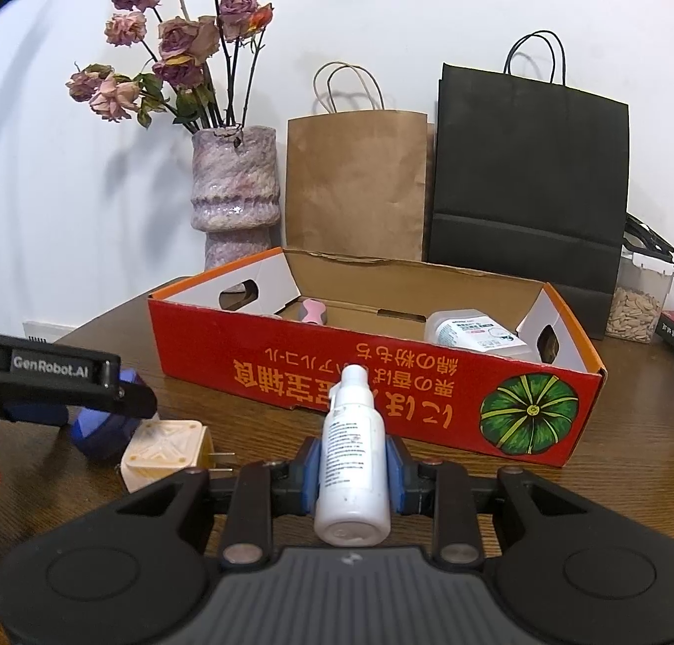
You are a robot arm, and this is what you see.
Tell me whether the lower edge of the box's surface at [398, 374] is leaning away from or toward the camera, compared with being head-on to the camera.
away
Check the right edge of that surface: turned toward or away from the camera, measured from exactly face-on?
toward
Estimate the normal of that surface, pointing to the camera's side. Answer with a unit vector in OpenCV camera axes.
(-0.36, 0.37, -0.85)
